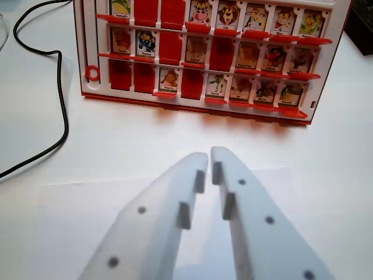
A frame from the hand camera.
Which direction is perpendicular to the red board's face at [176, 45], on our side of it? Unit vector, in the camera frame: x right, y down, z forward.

[-0.08, 0.41, -0.91]

